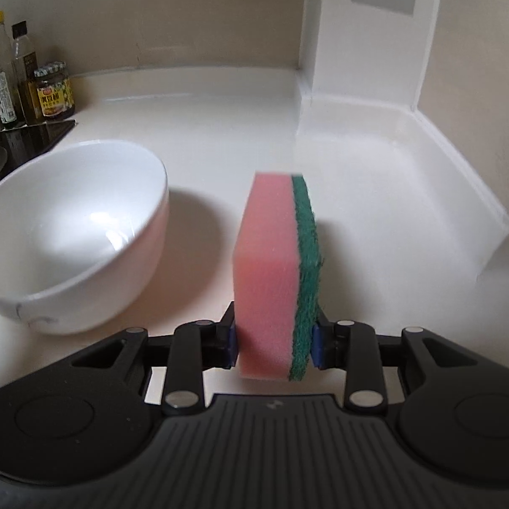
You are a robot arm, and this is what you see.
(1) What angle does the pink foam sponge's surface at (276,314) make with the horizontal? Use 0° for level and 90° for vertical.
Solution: 60°.
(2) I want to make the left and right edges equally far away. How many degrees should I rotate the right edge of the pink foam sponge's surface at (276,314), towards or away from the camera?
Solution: Turn it 3° away from the camera.
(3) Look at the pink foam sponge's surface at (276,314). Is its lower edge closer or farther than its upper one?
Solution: Farther.
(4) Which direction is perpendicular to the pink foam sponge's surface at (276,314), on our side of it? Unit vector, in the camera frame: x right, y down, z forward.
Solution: (-0.12, 0.29, -0.95)
